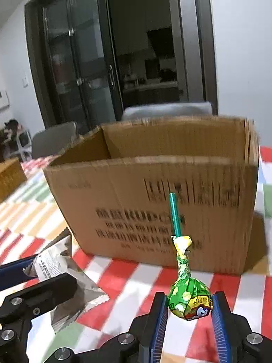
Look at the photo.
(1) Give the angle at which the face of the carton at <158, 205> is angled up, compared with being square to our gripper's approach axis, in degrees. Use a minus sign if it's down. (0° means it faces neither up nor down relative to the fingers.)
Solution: -33
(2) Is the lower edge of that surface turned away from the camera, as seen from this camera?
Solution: yes
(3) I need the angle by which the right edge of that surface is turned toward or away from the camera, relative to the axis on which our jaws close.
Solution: toward by 13°
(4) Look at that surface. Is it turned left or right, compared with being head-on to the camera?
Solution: left
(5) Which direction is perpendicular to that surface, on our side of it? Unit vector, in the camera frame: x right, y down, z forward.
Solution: x=-0.39, y=0.53, z=-0.75
